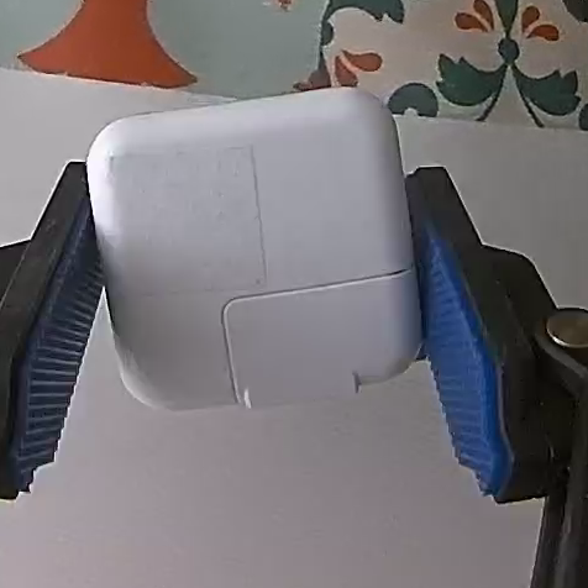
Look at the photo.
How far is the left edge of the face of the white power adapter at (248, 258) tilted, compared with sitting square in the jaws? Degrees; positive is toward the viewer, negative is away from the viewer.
0
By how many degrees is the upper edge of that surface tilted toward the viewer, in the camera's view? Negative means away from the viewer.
10
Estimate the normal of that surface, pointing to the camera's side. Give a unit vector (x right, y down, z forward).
(0.06, 0.23, -0.97)
